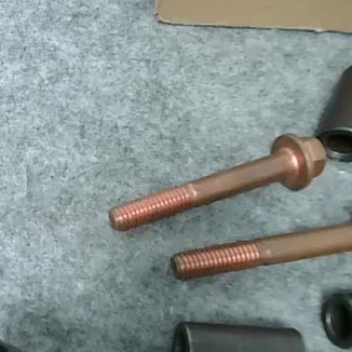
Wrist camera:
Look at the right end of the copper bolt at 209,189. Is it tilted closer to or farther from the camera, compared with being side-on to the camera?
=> Farther
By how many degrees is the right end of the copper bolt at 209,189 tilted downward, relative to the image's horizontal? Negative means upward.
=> -18
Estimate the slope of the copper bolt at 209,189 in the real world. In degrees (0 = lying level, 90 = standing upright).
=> 7°
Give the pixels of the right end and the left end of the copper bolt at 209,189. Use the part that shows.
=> 325,150 and 111,222
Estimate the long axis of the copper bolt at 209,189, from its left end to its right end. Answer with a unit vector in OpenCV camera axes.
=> (0.91, -0.30, 0.30)
